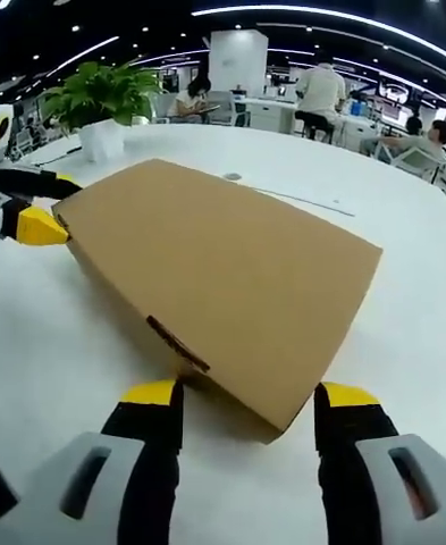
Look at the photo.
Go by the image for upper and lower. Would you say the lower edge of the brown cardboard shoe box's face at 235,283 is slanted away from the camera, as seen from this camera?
No.
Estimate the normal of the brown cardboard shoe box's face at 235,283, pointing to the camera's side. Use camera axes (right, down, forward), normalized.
x=-0.04, y=-0.68, z=-0.73
